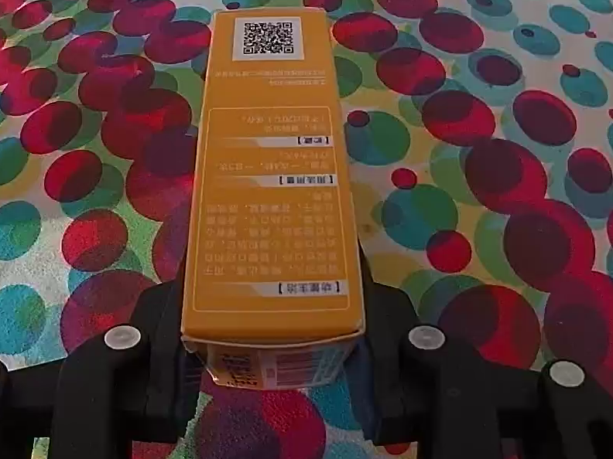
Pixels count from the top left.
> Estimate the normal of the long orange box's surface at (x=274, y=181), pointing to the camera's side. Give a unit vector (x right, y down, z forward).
[0.07, -0.43, -0.90]
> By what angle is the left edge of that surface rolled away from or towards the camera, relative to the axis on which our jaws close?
0 degrees
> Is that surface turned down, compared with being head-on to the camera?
no
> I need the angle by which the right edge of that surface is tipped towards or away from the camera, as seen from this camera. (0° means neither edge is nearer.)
away from the camera by 1 degree
